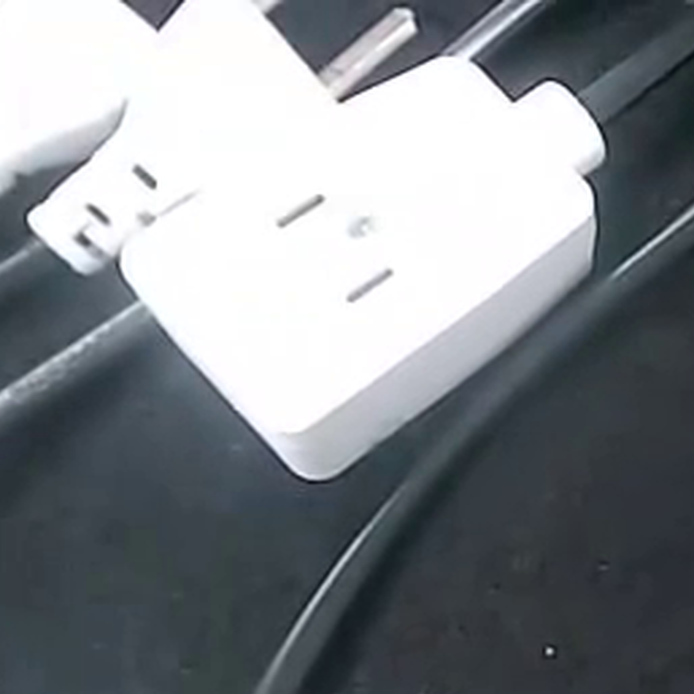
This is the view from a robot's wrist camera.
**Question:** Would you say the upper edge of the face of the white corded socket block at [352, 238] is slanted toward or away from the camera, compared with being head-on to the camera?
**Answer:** Away

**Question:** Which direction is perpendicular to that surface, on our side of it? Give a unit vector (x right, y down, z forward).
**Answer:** x=-0.16, y=-0.48, z=-0.86

